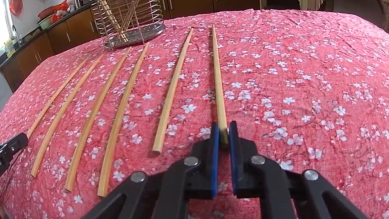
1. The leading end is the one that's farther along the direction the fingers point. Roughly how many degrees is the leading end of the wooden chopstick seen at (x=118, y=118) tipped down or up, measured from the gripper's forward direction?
Up by 22 deg.
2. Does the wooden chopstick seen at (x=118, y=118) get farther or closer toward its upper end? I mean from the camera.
Farther.
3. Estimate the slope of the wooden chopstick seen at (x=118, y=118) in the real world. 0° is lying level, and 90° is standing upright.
0 deg.
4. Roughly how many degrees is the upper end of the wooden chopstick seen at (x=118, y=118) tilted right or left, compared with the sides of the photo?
Right by 17 deg.
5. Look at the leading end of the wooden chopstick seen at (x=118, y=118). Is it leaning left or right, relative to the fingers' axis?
Left.
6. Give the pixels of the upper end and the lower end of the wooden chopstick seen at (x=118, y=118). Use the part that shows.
(x=148, y=42) and (x=102, y=196)
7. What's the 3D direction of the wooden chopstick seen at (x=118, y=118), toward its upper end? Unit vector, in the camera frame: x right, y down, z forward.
x=-0.07, y=-0.69, z=0.72
